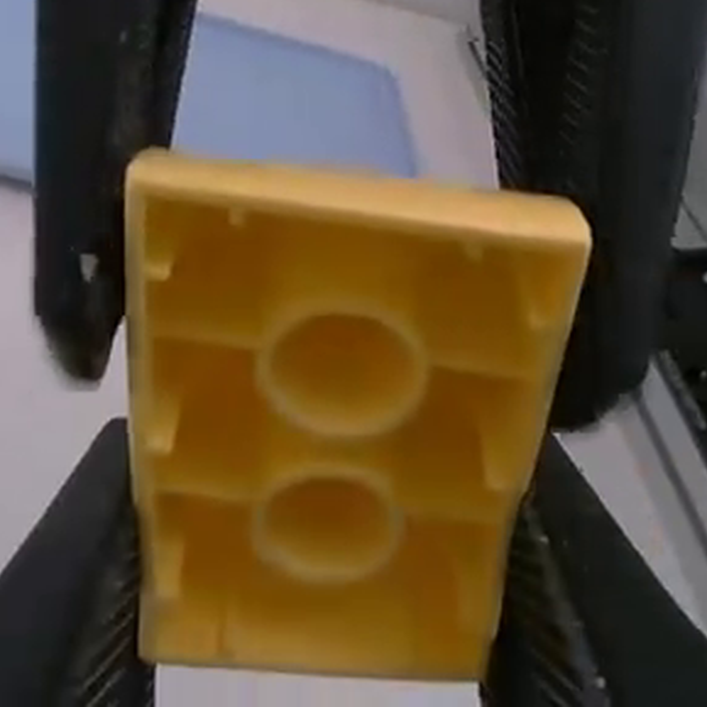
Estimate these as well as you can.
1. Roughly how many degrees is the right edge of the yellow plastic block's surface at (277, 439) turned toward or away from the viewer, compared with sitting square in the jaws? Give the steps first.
Normal (right, down, forward): (0.07, 0.63, -0.77)
Line between the fingertips: (1.00, -0.01, 0.02)
Result: 3° away
